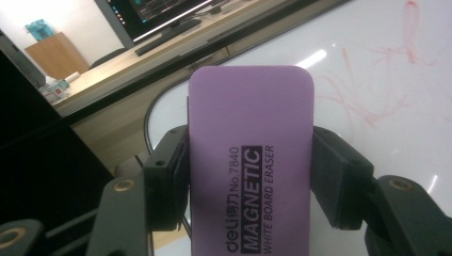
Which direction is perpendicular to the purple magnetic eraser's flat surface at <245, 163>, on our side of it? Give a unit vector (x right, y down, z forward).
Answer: (-0.03, 0.00, -1.00)
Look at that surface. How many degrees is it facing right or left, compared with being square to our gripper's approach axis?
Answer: left by 2°
